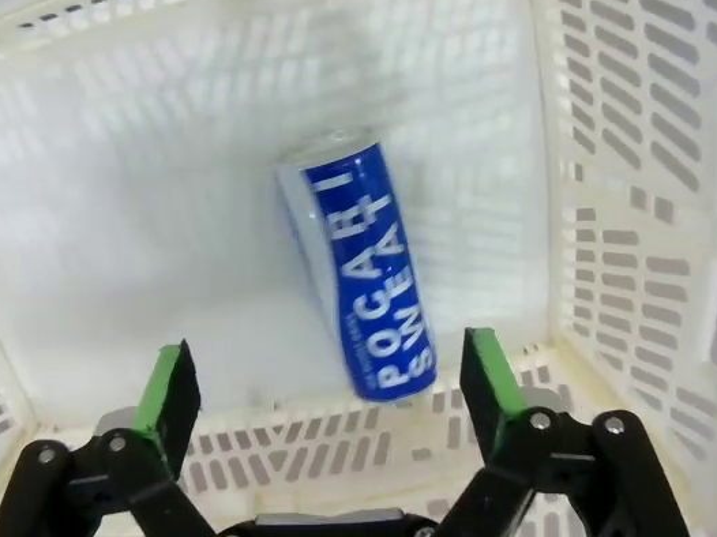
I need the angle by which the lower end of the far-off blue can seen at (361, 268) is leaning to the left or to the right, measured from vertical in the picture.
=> 17° to the right
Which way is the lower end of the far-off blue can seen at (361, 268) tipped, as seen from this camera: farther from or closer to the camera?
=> farther from the camera
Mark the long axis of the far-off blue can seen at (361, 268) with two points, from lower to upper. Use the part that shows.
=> (400, 398) and (320, 139)
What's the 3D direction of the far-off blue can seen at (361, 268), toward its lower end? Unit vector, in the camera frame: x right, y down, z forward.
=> (0.28, 0.89, 0.37)
